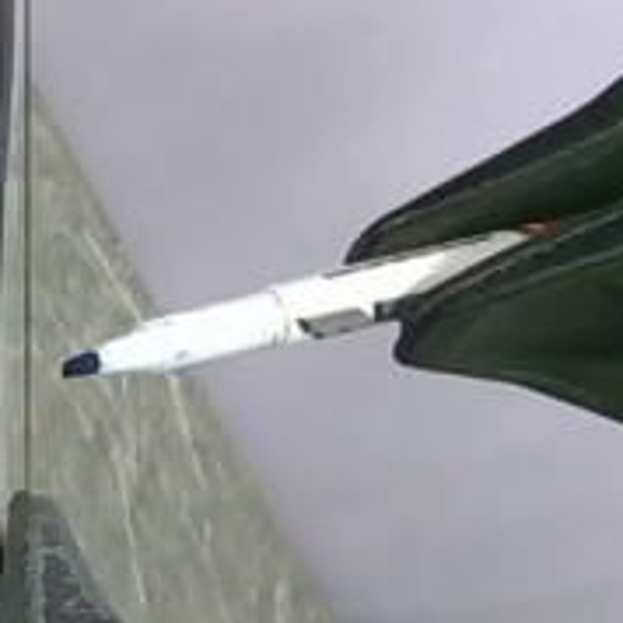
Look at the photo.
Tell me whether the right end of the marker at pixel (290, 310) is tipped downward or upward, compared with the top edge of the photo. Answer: up
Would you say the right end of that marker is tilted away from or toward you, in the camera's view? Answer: away
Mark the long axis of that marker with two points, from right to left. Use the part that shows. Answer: (529, 241) and (64, 376)
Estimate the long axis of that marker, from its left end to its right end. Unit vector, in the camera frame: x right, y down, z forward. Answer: [0.87, -0.25, 0.43]
